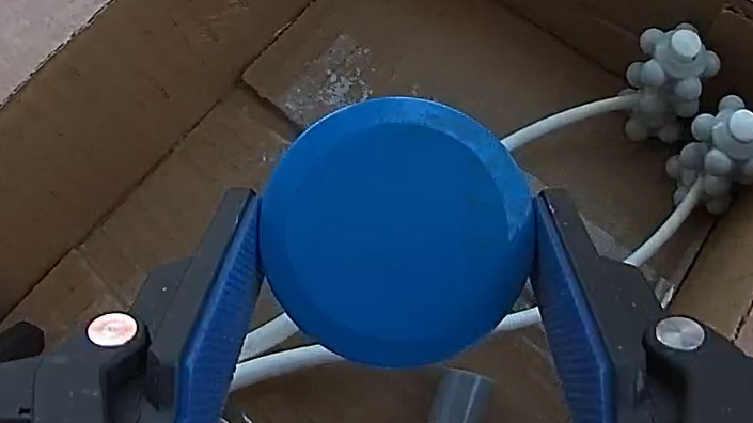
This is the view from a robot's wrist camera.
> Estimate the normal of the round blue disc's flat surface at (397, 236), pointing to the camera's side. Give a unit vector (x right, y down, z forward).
x=-0.06, y=0.03, z=-1.00
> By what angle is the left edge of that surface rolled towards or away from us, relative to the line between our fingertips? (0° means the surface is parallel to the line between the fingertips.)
away by 2 deg
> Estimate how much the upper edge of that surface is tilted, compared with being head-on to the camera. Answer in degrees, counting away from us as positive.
-4
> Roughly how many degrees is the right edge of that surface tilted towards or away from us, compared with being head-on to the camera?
towards by 1 deg
